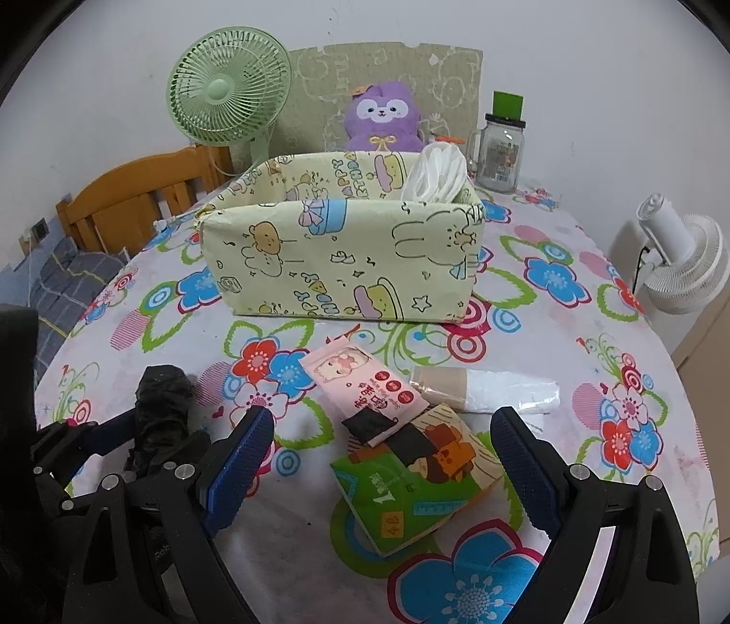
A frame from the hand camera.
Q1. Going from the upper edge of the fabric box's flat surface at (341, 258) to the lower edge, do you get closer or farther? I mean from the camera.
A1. Farther

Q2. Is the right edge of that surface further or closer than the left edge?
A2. Closer

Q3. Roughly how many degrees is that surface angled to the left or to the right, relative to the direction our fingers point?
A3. 3° left

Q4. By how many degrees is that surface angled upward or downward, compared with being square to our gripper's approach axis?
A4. 33° down

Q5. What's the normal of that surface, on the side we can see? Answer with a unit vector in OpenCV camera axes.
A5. (-0.08, 0.70, -0.71)

